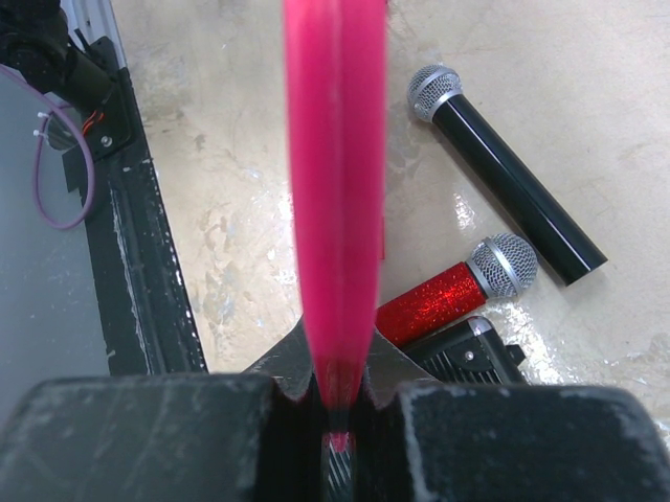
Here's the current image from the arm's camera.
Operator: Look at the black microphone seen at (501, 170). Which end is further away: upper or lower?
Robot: the upper end
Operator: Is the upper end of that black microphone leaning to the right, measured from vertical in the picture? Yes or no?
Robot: no
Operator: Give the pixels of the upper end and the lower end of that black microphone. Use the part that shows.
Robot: (417, 71) and (586, 273)
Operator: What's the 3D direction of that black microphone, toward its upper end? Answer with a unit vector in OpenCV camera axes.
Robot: [-0.49, -0.80, 0.34]
